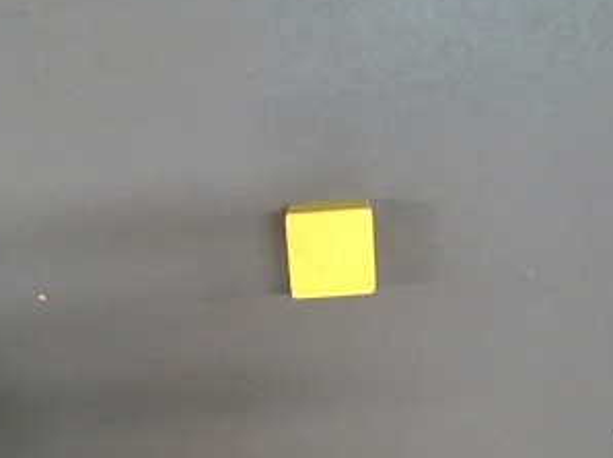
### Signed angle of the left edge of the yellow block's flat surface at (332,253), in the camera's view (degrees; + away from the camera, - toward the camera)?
1

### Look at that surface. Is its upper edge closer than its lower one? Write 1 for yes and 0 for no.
1

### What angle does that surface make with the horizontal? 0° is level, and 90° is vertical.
1°

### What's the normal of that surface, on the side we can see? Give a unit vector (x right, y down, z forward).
(-0.04, 0.15, -0.99)

